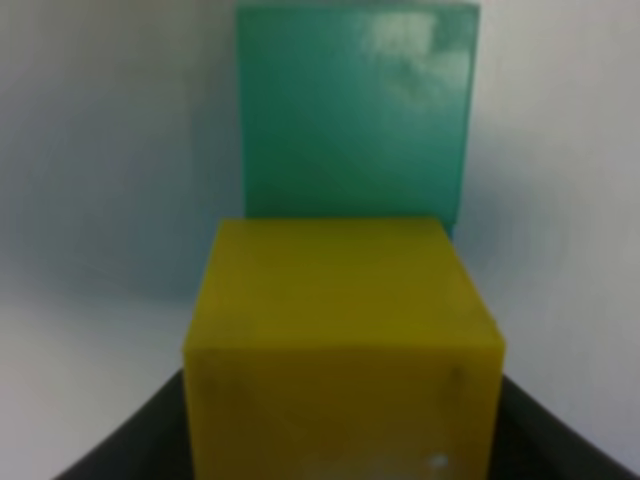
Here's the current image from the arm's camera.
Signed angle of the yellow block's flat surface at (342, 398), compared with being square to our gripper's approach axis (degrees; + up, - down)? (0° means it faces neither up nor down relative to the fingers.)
0
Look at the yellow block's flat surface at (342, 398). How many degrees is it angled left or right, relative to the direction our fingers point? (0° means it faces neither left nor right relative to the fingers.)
0°.
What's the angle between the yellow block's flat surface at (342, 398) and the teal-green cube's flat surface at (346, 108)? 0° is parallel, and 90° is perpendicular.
1°.
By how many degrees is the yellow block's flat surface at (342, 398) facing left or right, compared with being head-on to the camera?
3° right.
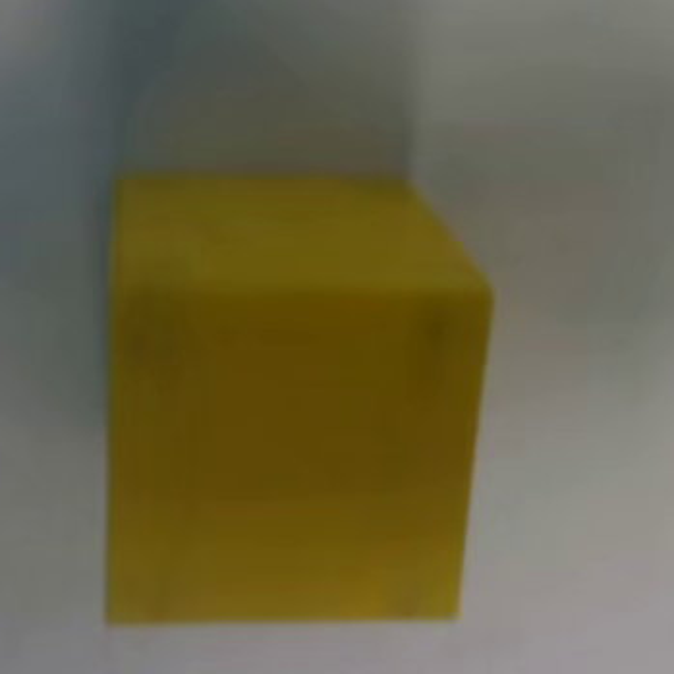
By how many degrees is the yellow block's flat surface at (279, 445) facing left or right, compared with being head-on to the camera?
7° right.
